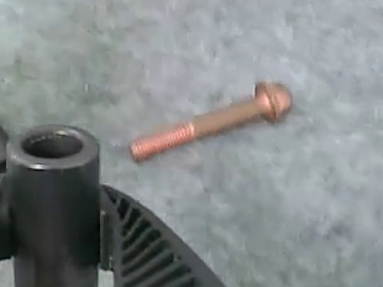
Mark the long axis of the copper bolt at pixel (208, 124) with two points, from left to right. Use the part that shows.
(130, 151) and (291, 96)
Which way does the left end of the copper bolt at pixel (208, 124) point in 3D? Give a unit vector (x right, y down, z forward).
x=-0.93, y=0.33, z=-0.17
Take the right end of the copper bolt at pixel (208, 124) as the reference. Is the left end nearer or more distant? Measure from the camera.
nearer
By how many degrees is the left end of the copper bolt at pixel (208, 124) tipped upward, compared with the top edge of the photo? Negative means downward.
-19
